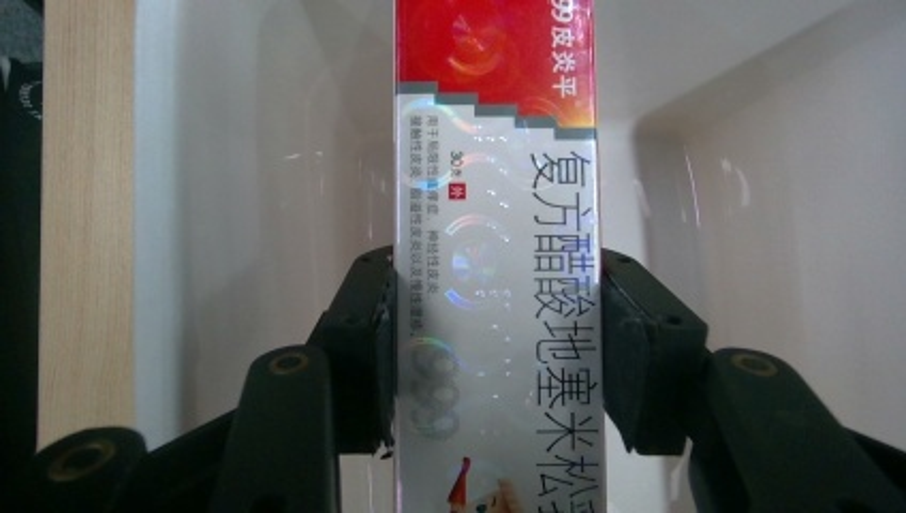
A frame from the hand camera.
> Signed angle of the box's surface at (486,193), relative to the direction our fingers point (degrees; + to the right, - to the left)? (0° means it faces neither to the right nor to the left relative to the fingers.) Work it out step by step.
Normal (right, down, forward): [-0.02, 0.02, -1.00]
Fingers: [-0.01, -0.30, 0.96]
Result: -2
